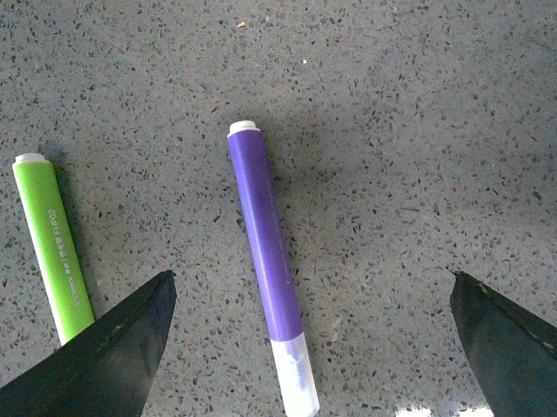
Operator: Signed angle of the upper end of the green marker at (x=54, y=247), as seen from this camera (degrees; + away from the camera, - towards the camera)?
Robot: 8
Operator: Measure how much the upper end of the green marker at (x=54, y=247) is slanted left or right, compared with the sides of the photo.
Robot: Left by 15°
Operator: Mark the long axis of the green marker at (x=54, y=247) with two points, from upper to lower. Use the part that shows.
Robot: (x=28, y=153) and (x=79, y=338)
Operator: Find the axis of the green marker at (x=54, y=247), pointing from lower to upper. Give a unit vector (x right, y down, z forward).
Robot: x=-0.30, y=-0.95, z=0.06
